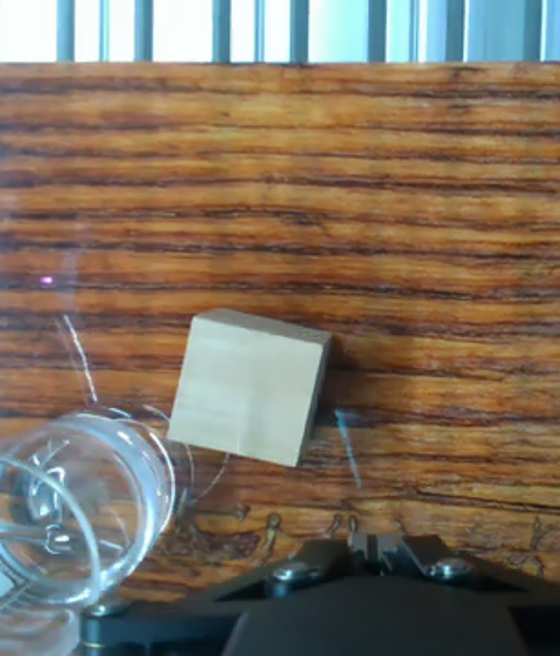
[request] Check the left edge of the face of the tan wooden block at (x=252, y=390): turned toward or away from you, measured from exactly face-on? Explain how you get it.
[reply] Normal (right, down, forward): (-0.16, 0.04, -0.99)
Result: Away from me.
